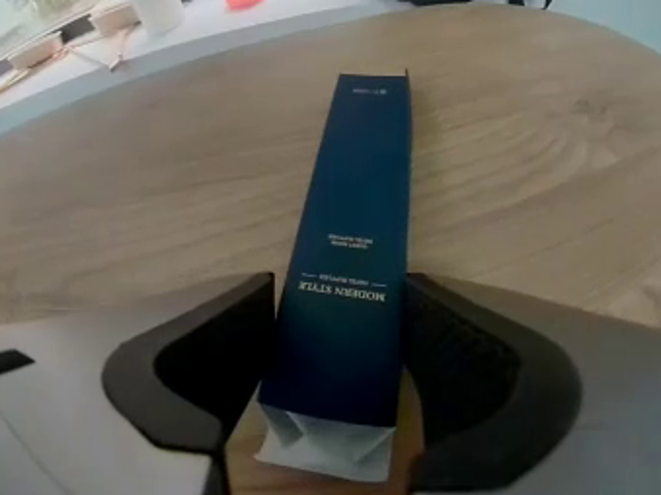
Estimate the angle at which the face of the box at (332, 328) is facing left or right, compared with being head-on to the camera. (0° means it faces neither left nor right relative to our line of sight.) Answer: left by 6°
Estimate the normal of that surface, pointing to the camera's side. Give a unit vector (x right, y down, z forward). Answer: x=-0.11, y=-0.24, z=-0.97
